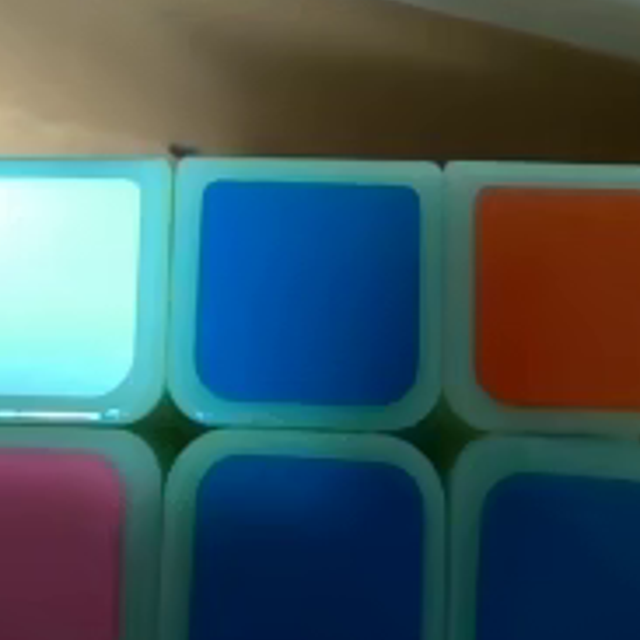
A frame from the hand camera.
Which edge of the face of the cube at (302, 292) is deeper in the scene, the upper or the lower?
Upper
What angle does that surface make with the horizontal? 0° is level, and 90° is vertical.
5°
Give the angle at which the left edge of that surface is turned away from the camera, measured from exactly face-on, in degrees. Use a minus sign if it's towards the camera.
-1
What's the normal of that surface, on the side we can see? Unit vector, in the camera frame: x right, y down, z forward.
(0.03, -0.12, -0.99)
